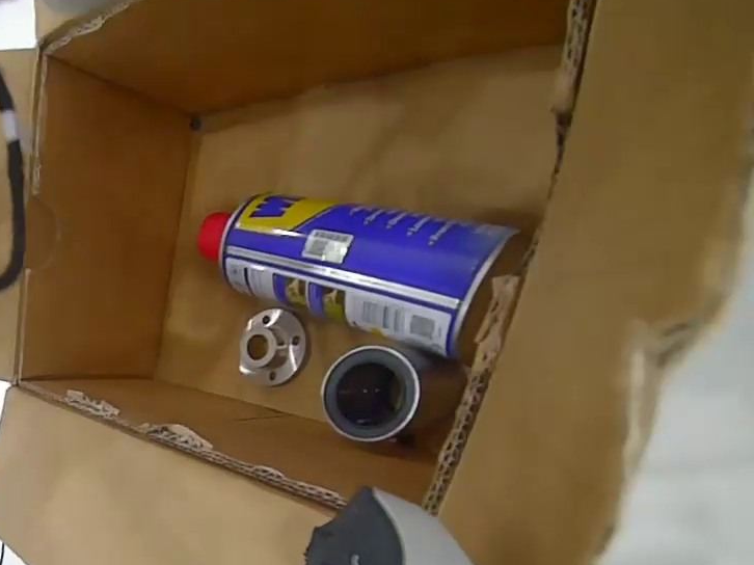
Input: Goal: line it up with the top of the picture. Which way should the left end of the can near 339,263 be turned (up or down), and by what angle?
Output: turn it 11° down
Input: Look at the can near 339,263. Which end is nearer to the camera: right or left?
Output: right
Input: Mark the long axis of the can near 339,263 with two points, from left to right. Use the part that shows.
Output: 198,236 and 501,297
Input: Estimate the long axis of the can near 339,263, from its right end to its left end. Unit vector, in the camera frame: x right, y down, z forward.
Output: (-0.86, -0.26, 0.44)
